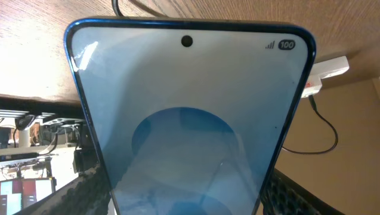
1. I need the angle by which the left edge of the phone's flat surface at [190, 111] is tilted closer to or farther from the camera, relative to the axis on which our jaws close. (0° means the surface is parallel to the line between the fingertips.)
3° farther
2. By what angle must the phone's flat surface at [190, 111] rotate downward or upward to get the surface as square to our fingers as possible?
turn it 5° up
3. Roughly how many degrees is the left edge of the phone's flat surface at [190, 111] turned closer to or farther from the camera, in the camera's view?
4° farther
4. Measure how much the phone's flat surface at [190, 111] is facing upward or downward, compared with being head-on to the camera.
33° down
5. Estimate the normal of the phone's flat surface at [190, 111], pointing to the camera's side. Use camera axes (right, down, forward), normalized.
(-0.05, 0.52, -0.85)
